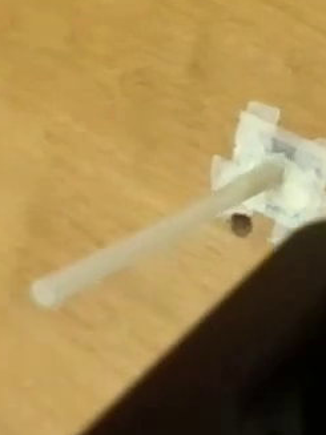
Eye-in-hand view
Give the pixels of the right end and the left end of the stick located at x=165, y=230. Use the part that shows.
x=285, y=166 and x=33, y=301
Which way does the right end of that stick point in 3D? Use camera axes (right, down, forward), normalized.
x=0.63, y=-0.33, z=0.70
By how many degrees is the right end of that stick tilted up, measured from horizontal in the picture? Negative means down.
28
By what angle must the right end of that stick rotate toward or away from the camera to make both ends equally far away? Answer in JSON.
{"turn": "toward", "degrees": 45}
